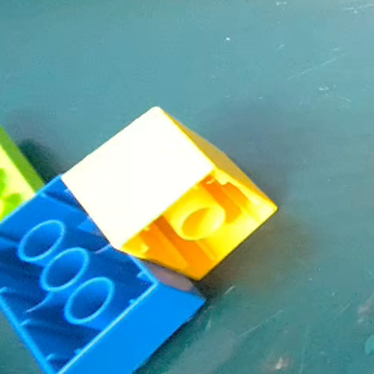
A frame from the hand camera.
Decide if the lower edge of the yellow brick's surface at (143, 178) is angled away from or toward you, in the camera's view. toward
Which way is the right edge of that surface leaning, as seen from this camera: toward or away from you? toward
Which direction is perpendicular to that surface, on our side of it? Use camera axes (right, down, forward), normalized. [-0.62, -0.44, -0.65]
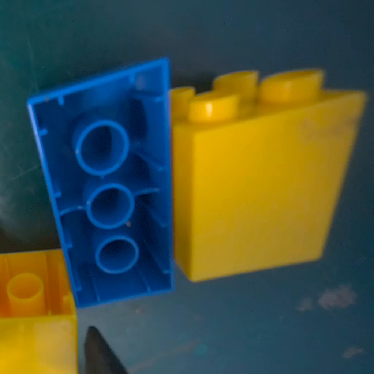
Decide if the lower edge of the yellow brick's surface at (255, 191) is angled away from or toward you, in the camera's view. away
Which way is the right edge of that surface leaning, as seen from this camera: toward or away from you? away
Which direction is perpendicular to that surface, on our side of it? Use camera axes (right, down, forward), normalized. [0.49, 0.36, -0.79]
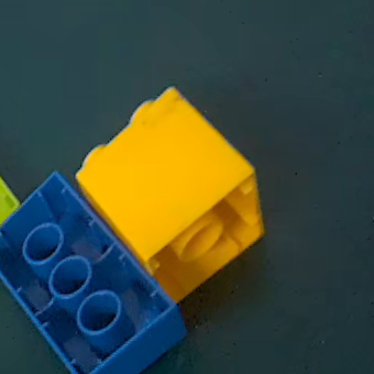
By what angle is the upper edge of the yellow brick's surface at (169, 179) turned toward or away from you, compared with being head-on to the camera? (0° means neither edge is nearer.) 32 degrees away
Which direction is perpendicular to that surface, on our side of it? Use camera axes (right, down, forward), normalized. [-0.22, -0.50, -0.83]
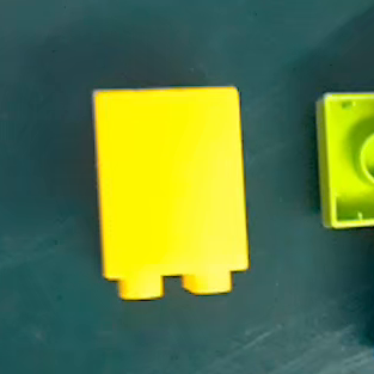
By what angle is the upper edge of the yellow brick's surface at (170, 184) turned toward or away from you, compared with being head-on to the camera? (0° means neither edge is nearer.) 1 degree away
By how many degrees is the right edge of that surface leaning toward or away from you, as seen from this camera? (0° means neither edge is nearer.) 8 degrees away
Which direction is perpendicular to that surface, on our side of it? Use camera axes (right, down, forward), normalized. [0.15, -0.01, -0.99]
